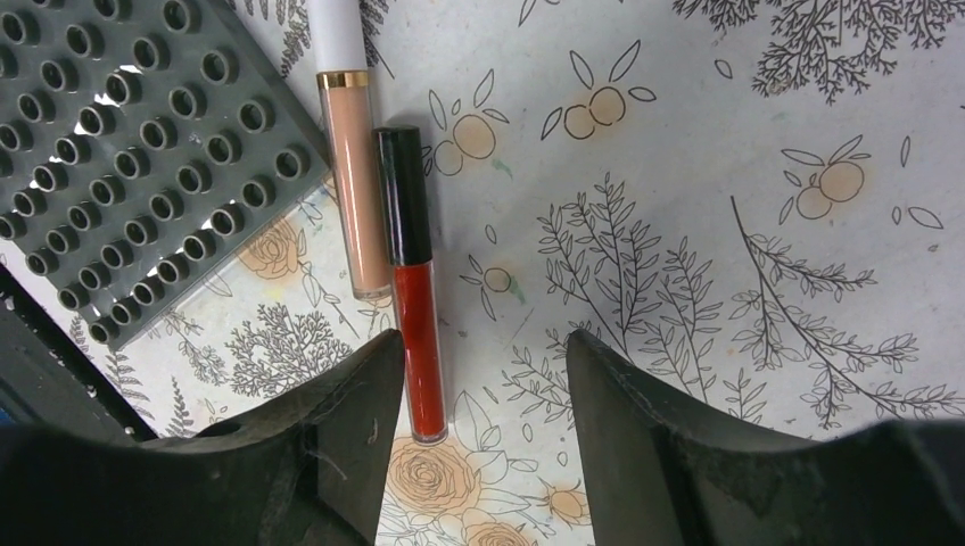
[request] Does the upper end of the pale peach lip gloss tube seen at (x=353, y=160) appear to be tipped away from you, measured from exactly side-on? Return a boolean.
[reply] false
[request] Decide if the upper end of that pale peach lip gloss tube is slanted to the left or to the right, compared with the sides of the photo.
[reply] to the left
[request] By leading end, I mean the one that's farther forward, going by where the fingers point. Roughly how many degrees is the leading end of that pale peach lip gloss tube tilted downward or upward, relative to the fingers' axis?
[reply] 63° upward
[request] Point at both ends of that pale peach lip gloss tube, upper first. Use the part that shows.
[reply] (x=330, y=0) and (x=373, y=299)
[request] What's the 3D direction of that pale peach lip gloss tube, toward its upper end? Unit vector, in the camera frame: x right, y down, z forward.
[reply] x=-0.05, y=-0.93, z=-0.37
